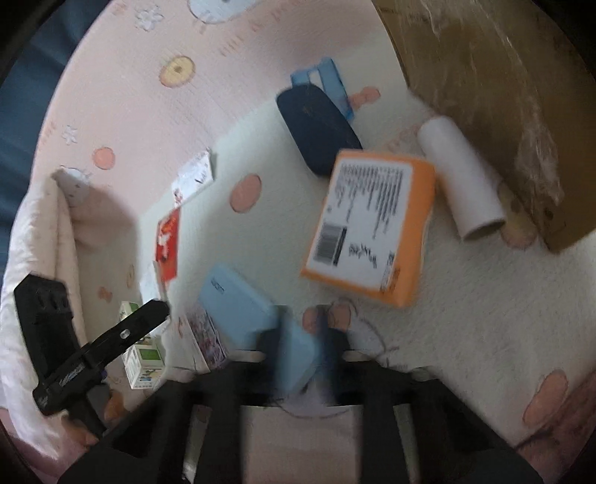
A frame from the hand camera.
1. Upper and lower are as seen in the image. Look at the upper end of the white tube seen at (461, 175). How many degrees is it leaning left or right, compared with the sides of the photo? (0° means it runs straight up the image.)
Left by 26 degrees
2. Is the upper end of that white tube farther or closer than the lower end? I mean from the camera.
Farther
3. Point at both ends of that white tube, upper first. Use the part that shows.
(429, 120) and (486, 234)
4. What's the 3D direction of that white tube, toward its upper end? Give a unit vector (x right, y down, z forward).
x=-0.13, y=-0.93, z=0.35
